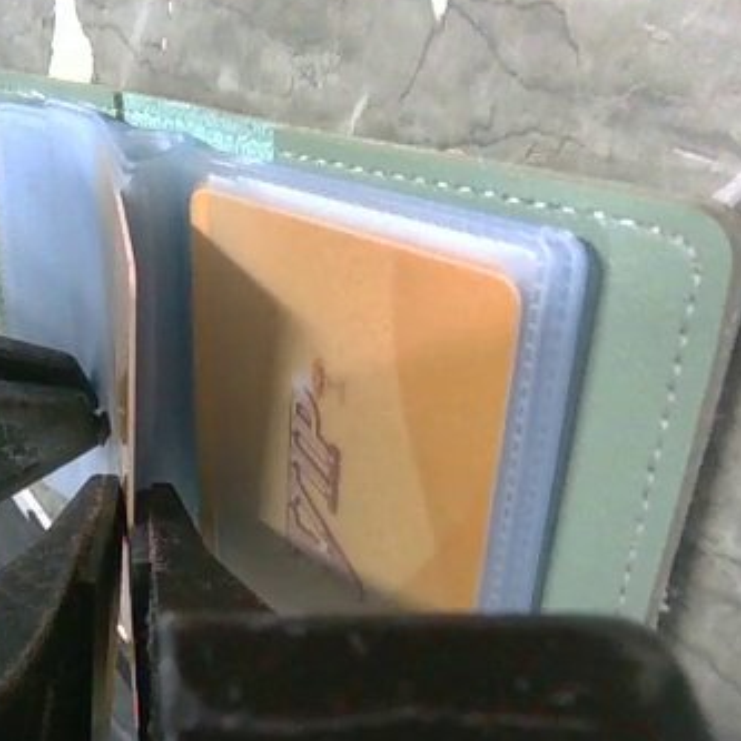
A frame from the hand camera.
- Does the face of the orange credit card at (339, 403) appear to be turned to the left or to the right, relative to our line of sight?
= left
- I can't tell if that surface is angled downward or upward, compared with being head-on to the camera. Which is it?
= down
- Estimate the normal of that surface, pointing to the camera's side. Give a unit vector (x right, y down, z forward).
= [-0.69, 0.28, -0.67]
